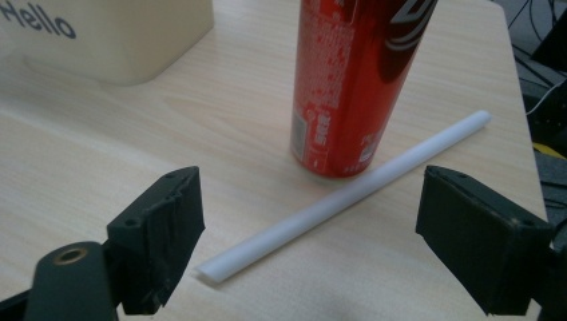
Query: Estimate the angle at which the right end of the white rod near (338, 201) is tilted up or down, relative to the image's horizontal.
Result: Up by 30 degrees
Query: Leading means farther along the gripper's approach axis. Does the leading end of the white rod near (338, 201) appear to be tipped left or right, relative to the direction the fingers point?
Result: Right
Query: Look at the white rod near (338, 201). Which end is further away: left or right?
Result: Right
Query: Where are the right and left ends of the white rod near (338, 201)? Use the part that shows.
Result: (489, 114) and (200, 278)
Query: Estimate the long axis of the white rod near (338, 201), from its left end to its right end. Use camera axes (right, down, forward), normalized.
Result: (0.85, -0.40, 0.34)
